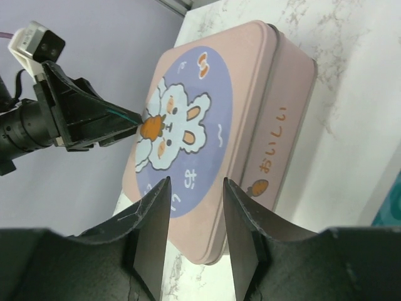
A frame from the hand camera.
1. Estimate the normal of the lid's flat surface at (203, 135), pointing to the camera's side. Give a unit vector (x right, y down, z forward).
(-0.77, -0.20, -0.61)
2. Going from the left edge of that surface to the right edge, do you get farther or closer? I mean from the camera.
Closer
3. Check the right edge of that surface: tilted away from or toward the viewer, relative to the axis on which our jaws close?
Toward
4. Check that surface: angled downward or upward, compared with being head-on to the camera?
Up
